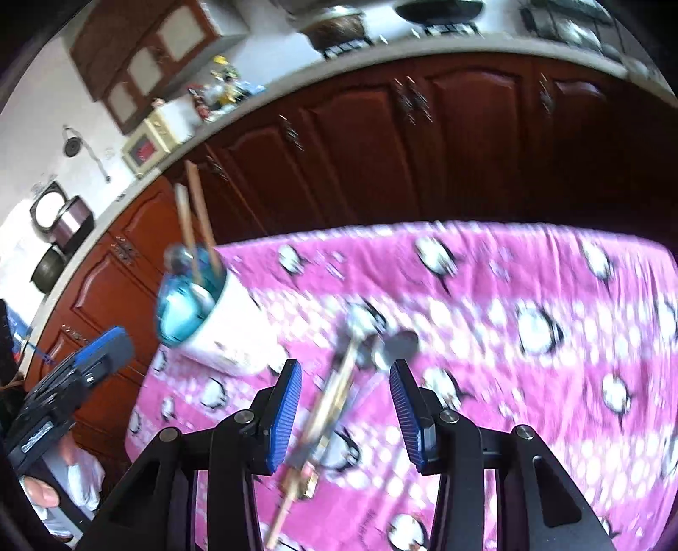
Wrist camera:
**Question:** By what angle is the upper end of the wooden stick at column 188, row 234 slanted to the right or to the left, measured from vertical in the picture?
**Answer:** to the left by 11 degrees

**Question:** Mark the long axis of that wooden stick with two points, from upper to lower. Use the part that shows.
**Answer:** column 179, row 183 and column 200, row 286

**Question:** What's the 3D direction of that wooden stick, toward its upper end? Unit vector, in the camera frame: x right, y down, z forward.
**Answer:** x=-0.09, y=-0.94, z=-0.33

